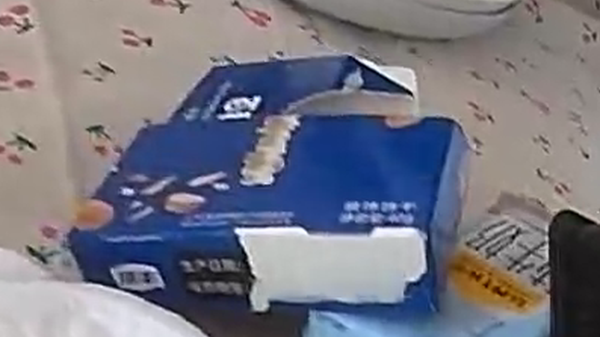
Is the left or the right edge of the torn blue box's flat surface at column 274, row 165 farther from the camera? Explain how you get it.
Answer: Normal (right, down, forward): [-0.20, -0.86, -0.47]
Result: Left.
